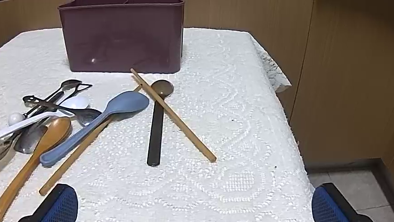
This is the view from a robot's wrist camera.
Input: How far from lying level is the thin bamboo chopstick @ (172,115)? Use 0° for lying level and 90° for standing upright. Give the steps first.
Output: Ends: lower (215,161); upper (130,69)
Axis, upper to lower (right, down, forward): x=0.55, y=0.52, z=-0.66
Up: x=0.03, y=-0.83, z=-0.56
Result: 2 degrees.
